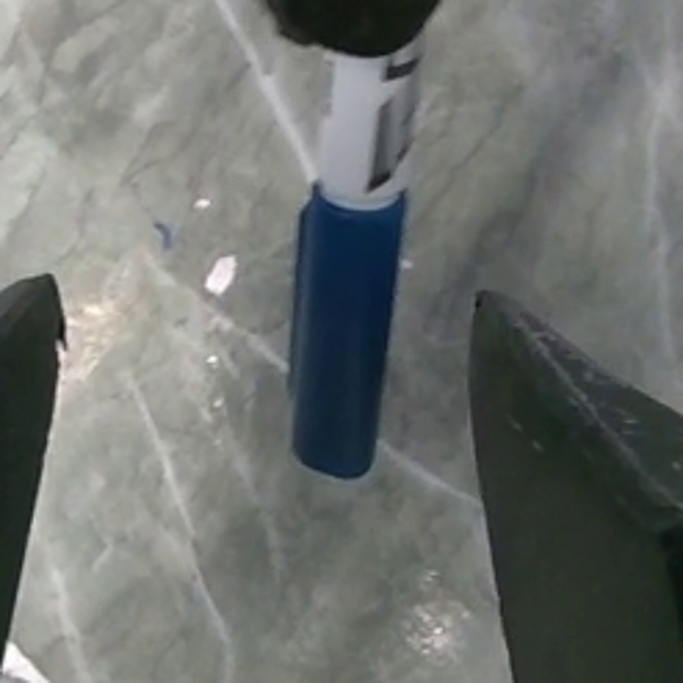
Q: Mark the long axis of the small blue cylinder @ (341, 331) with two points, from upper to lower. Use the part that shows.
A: (352, 190) and (330, 476)
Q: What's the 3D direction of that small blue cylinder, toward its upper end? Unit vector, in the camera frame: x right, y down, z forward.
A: [0.06, -0.76, -0.64]
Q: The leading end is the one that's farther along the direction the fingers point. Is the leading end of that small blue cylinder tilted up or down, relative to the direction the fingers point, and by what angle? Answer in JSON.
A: {"direction": "up", "degrees": 71}
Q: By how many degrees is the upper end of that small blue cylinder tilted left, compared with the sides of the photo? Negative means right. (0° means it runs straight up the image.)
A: -5
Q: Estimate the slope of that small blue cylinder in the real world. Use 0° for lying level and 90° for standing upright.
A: 38°
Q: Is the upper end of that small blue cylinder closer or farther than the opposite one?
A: closer
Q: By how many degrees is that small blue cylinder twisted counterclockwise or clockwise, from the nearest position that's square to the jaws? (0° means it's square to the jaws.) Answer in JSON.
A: {"direction": "clockwise", "degrees": 2}
